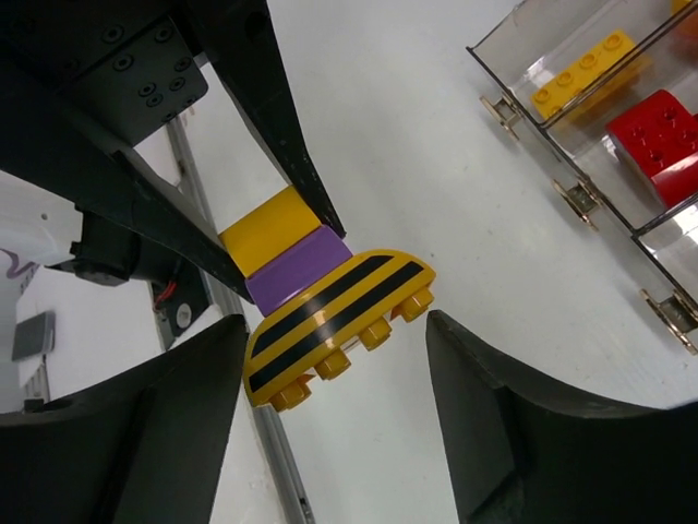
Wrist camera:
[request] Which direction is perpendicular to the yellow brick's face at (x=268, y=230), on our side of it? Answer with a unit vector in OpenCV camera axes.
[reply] [-0.12, -0.33, -0.94]
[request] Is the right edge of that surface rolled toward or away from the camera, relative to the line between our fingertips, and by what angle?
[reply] Toward the camera by 6 degrees.
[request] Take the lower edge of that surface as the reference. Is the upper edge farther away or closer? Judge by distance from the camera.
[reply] Farther away.
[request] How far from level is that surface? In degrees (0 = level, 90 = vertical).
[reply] 31 degrees.
